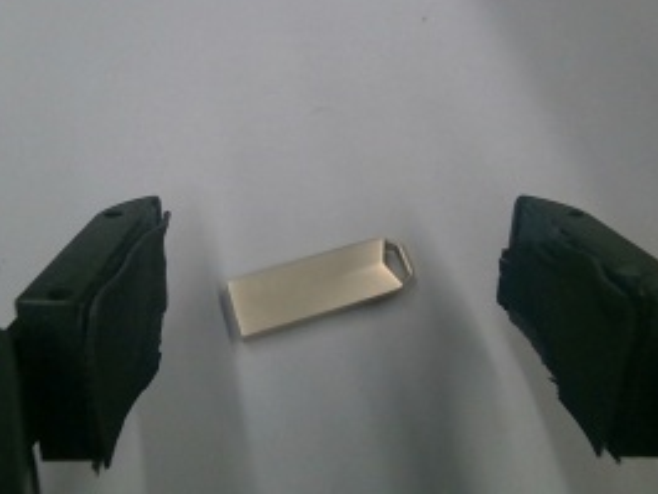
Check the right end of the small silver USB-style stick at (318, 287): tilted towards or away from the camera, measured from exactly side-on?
away from the camera
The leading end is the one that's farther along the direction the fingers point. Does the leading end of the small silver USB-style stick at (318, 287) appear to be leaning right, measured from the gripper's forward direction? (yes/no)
yes
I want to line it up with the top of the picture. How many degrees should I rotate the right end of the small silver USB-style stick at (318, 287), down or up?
turn it 17 degrees down
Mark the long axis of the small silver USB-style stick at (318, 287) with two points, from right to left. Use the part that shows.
(409, 258) and (228, 315)
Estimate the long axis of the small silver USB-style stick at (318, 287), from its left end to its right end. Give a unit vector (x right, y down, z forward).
x=0.93, y=-0.28, z=0.24
